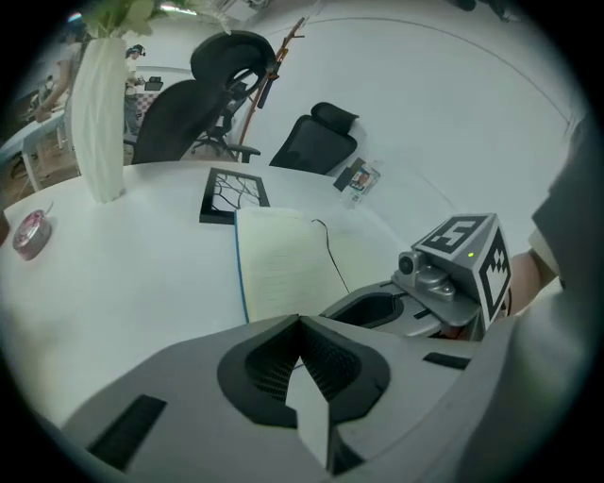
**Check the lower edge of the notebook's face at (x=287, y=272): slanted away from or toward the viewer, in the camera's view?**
Toward the viewer.

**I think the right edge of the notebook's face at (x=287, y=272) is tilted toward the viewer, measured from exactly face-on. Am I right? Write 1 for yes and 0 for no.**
0

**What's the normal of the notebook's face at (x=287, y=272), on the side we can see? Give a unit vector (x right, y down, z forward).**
[0.47, -0.64, -0.61]

